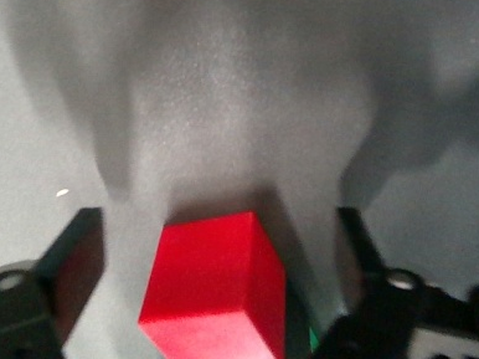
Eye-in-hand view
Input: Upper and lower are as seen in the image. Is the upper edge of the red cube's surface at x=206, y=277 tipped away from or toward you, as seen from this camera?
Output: Away.
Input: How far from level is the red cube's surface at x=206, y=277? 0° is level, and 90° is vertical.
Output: 88°.
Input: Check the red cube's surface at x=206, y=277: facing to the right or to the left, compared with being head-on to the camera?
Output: Left.
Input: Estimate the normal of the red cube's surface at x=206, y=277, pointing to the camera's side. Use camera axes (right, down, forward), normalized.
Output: (-0.31, -0.69, -0.66)
